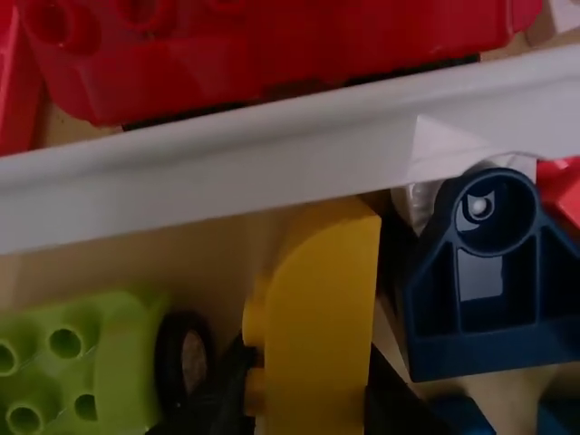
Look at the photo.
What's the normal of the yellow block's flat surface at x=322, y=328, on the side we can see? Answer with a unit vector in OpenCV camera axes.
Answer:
(-0.09, 0.22, -0.97)
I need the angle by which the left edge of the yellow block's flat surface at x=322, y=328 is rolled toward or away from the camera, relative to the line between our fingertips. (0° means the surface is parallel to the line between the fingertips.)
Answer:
Away by 4°.
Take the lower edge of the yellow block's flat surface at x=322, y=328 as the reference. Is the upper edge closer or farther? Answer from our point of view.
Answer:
Closer.
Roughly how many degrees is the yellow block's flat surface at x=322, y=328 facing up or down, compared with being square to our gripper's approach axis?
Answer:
Up by 13°.
